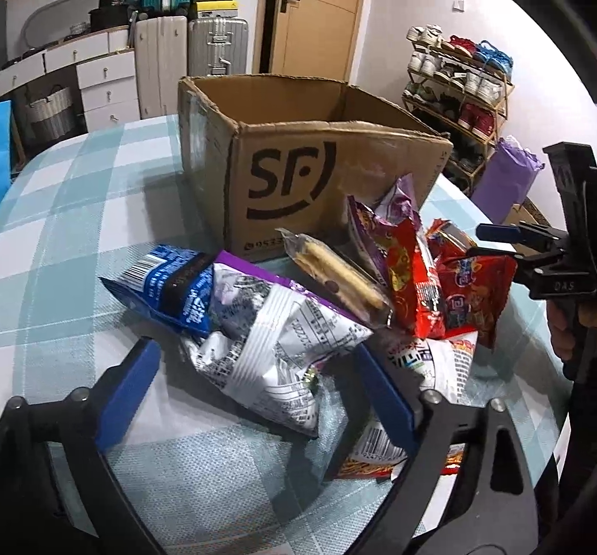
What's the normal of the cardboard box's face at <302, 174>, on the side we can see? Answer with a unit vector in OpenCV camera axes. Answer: [0.44, 0.77, -0.46]
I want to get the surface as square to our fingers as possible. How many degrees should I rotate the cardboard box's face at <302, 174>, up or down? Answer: Turn it up by 38 degrees
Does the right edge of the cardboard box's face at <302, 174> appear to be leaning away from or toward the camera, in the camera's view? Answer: Away
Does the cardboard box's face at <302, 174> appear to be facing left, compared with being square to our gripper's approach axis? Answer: No
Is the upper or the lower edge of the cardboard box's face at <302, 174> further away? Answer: Lower
